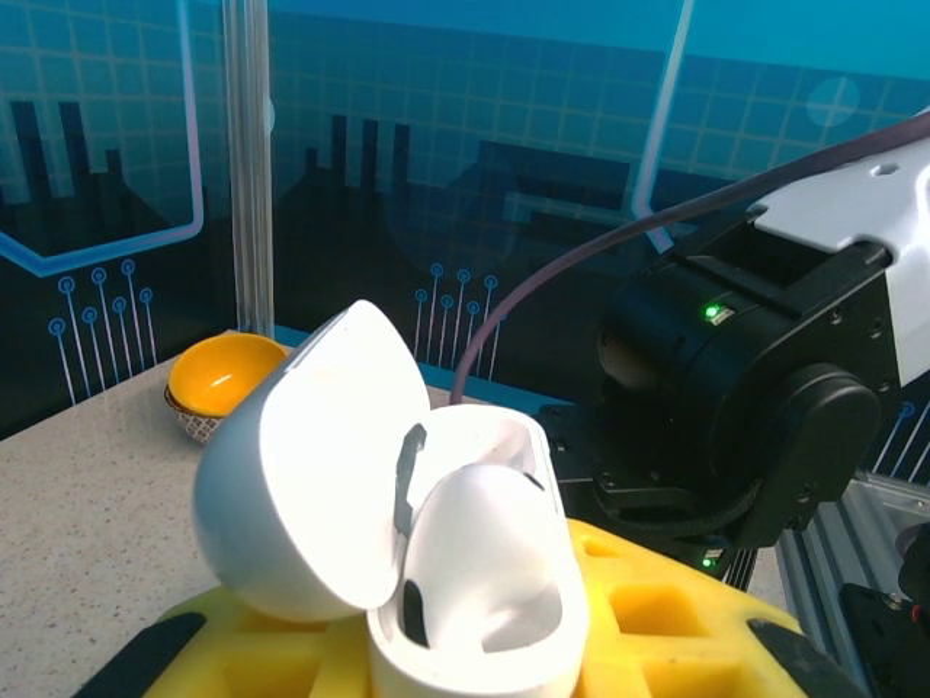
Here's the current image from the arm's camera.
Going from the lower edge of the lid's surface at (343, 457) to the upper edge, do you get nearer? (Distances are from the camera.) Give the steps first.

Normal (right, down, forward): x=0.82, y=-0.42, z=-0.37
Result: no

